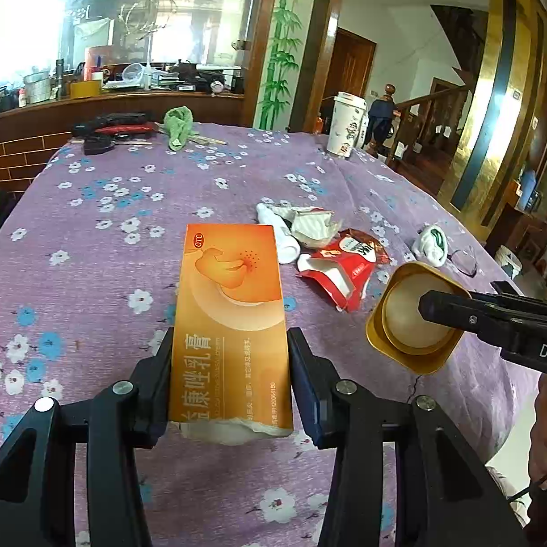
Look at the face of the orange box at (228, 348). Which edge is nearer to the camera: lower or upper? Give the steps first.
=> Normal (right, down, forward): (0.22, -0.60, -0.77)
Result: the lower edge
